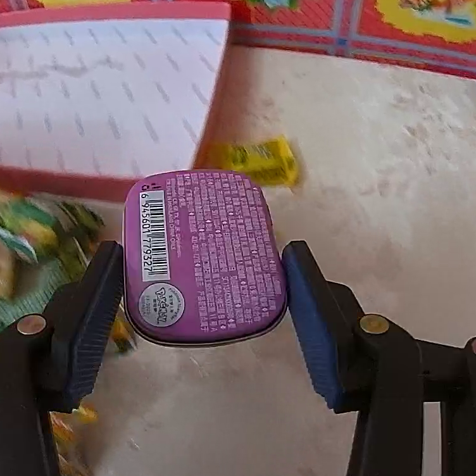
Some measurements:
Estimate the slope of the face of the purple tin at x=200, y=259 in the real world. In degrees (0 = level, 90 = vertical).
5°
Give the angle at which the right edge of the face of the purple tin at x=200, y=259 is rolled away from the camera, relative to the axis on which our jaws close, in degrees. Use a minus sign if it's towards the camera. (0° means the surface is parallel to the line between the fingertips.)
0
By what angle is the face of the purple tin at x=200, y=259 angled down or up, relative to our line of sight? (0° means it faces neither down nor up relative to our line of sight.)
up by 22°
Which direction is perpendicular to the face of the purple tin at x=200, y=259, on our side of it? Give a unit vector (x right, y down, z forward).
(0.08, -0.43, -0.90)
